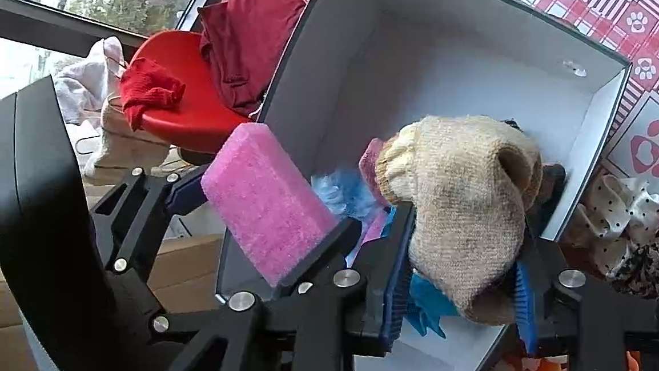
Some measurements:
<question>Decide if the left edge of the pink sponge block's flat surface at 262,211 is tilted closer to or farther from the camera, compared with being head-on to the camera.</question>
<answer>Farther from the camera</answer>
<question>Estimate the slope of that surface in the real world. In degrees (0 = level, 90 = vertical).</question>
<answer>8°</answer>
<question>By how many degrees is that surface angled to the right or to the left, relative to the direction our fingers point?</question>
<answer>To the left by 3°</answer>
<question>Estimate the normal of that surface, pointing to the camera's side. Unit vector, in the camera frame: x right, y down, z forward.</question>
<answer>x=-0.40, y=0.12, z=-0.91</answer>
